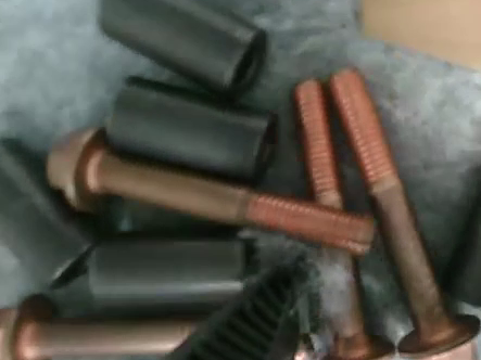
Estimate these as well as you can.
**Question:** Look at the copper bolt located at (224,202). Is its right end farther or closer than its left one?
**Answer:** Closer.

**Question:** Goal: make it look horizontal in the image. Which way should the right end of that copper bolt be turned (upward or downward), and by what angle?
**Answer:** Turn it 12 degrees upward.

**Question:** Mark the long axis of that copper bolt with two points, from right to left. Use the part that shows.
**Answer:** (373,235) and (47,162)

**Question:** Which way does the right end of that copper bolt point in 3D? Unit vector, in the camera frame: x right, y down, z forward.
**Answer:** x=0.94, y=0.21, z=-0.26

